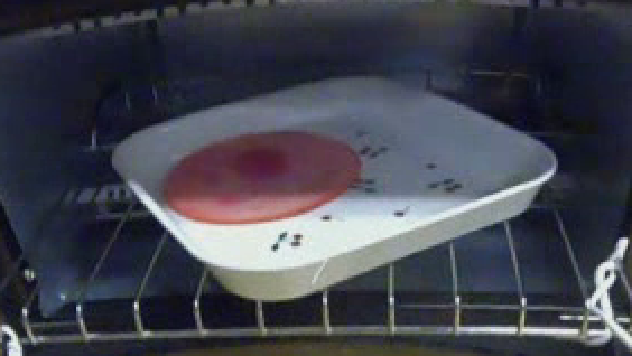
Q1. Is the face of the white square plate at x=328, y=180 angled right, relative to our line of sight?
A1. nope

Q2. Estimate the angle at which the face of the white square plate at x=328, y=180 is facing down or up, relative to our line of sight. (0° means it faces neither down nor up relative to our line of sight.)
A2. up by 56 degrees

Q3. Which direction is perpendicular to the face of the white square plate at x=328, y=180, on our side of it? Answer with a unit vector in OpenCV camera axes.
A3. x=-0.10, y=-0.83, z=-0.55

